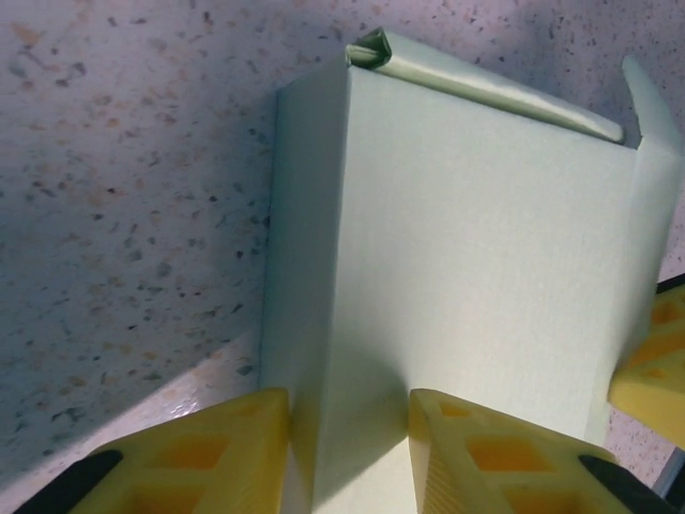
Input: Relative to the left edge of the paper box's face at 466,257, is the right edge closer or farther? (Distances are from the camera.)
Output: Farther.
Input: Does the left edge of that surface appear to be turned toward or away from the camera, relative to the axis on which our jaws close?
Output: Toward the camera.
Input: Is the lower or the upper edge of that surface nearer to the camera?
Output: The upper edge.
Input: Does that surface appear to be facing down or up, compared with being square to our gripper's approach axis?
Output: Up.
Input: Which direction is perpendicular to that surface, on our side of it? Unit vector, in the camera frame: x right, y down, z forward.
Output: [0.52, 0.15, -0.84]
